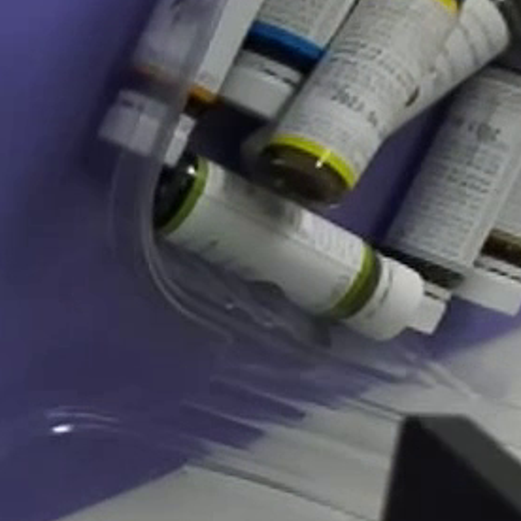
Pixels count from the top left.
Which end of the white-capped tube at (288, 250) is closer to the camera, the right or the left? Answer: left
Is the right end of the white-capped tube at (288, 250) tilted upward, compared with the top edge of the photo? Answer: no
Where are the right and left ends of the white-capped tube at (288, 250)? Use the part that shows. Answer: (425, 319) and (159, 185)
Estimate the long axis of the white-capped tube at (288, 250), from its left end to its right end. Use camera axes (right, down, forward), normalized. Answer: x=0.79, y=0.42, z=0.44
